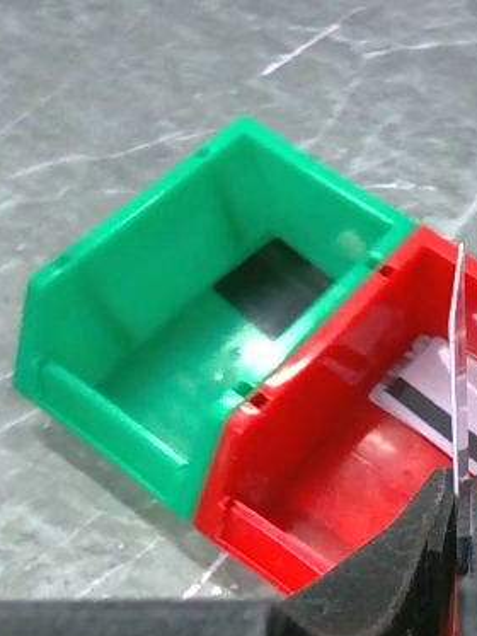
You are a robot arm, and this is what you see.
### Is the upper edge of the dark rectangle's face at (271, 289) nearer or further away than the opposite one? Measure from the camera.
Further away

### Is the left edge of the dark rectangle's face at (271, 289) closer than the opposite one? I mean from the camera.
No

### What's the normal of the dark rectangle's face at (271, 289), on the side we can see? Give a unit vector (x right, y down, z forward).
(-0.21, -0.49, -0.84)

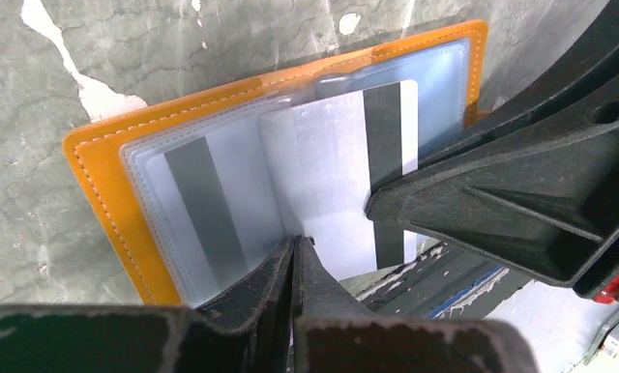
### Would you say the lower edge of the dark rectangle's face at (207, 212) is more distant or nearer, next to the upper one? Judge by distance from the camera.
More distant

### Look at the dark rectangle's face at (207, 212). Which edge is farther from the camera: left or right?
The right edge

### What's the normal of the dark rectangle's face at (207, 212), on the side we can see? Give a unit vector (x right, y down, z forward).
(0.49, 0.41, -0.77)

